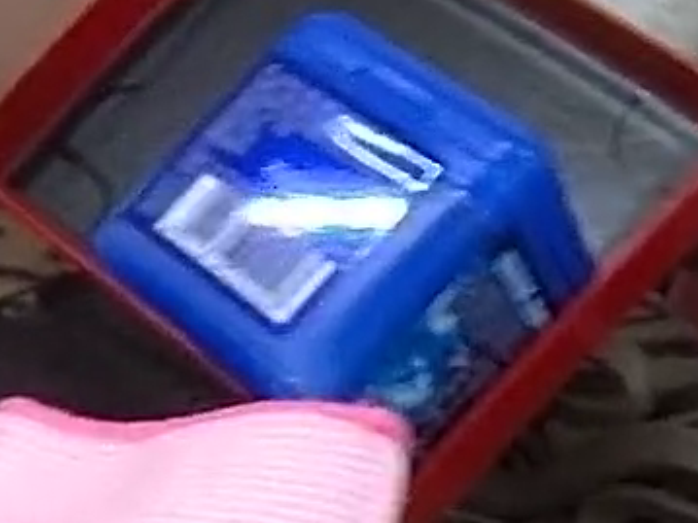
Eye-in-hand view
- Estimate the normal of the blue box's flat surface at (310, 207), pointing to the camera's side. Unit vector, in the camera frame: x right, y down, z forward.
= x=-0.31, y=-0.40, z=-0.86
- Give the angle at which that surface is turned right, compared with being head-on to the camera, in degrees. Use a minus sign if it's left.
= -22
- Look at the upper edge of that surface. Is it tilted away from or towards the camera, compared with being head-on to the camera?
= away from the camera
